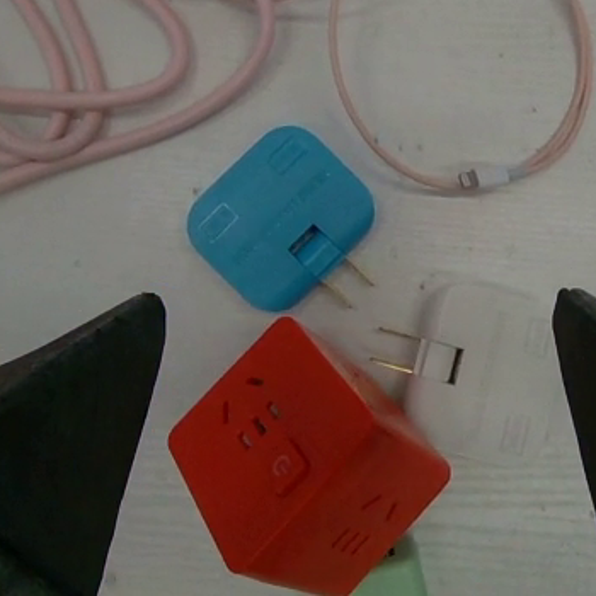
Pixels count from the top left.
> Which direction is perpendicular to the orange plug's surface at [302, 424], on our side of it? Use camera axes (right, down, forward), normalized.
[-0.52, -0.47, -0.72]
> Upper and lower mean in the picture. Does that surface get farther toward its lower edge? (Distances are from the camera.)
No.
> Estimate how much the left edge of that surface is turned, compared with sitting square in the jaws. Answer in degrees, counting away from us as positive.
25
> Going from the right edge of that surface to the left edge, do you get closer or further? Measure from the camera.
Further.
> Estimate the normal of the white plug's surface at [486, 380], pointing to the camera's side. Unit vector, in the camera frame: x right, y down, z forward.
[-0.11, -0.01, -0.99]
